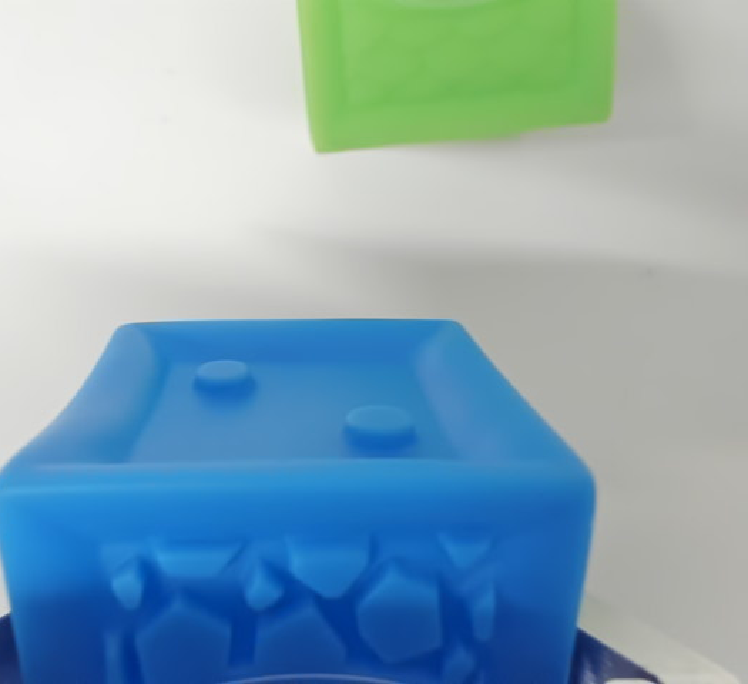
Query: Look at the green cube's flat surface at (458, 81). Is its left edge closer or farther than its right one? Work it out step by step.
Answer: Normal (right, down, forward): x=0.09, y=0.51, z=-0.85
Result: Closer
